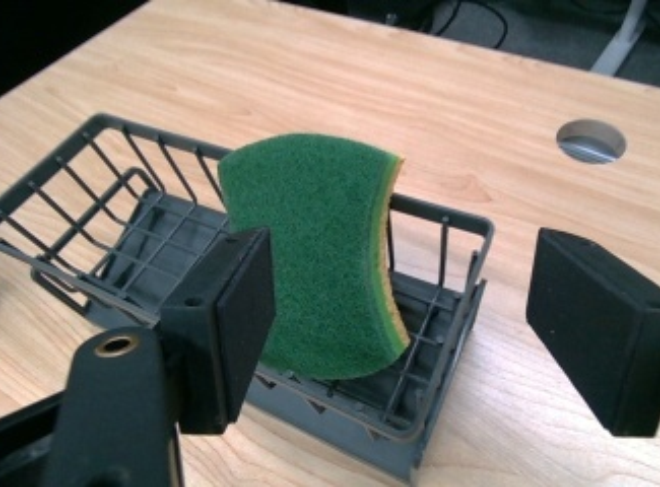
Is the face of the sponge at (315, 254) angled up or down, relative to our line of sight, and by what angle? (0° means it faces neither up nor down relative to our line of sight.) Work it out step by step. Normal (right, down, forward): (-0.41, 0.11, -0.91)
Result: 9 degrees down
